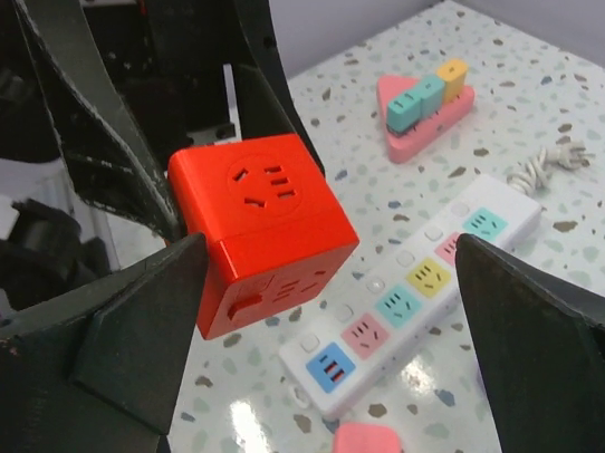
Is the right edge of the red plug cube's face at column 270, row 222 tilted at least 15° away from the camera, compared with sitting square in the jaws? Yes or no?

yes

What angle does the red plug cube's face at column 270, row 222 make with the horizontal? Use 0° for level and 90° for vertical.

36°

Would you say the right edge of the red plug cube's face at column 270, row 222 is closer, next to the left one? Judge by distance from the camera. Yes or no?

no

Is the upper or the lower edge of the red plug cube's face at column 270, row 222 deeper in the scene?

upper

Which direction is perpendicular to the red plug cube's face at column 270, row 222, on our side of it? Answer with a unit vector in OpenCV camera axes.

[0.35, -0.48, -0.81]

